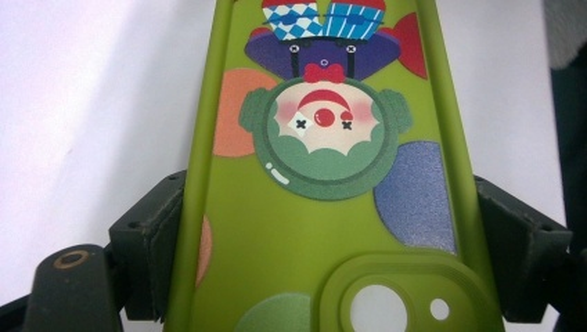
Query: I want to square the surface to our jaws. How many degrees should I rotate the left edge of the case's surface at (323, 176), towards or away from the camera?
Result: turn it towards the camera by 1°
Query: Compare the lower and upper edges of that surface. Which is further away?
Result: upper
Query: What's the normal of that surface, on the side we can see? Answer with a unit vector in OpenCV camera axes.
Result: [-0.02, -0.36, -0.93]
